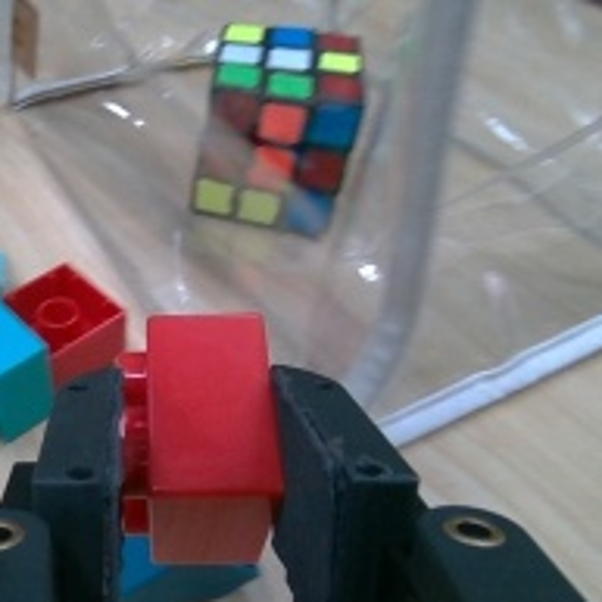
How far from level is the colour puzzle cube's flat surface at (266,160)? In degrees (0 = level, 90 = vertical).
89 degrees.
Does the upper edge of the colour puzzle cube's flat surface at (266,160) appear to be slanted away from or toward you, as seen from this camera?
Toward me.
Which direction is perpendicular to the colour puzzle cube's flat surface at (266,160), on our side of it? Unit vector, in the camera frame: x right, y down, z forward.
x=-0.08, y=0.66, z=-0.75
